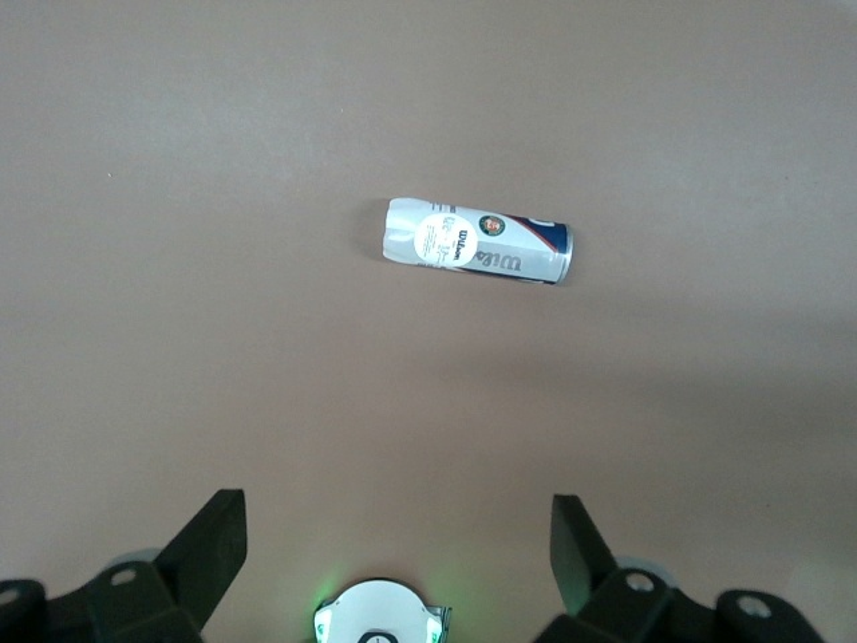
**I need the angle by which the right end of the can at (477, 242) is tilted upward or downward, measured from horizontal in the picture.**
Down by 8 degrees

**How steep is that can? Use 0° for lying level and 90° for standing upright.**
1 degree

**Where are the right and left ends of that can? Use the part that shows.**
(571, 255) and (384, 230)

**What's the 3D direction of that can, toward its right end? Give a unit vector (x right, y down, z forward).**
x=0.99, y=0.12, z=0.06

